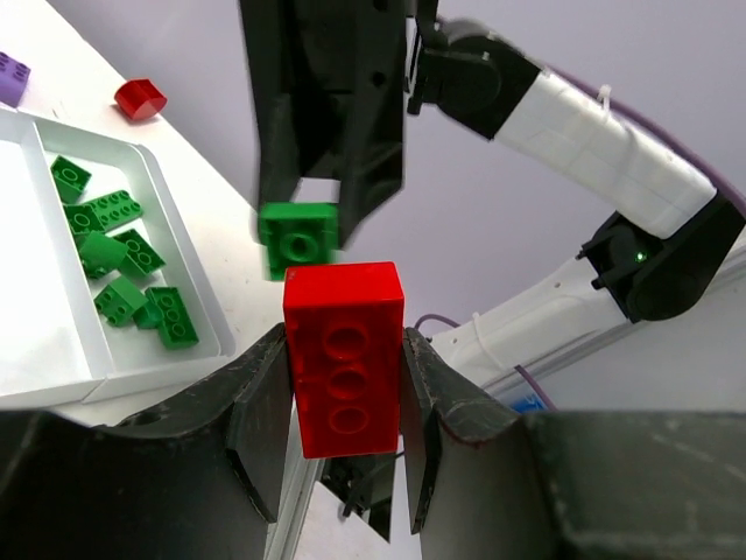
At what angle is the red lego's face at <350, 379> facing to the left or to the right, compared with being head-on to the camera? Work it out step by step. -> Normal (right, down, forward): [0.10, 0.51, -0.85]
Result: 4° right
